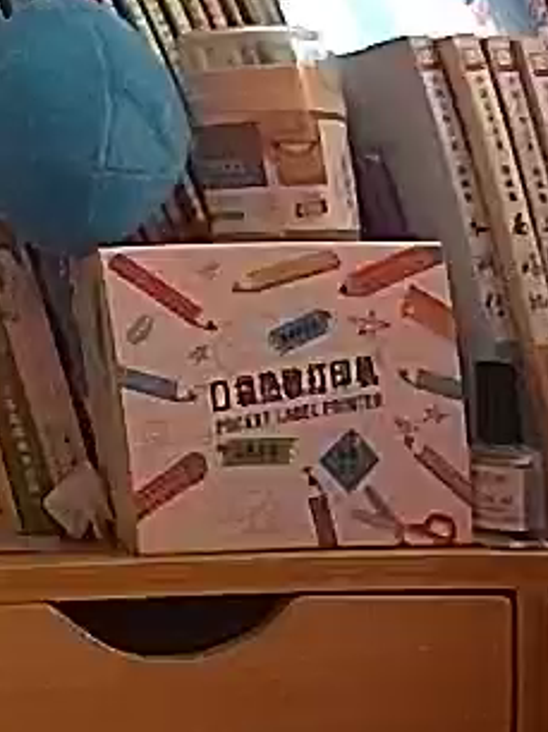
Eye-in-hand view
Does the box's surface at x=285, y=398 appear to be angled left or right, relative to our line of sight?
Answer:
right
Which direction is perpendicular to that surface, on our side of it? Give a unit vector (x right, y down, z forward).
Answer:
(0.27, -0.02, -0.96)
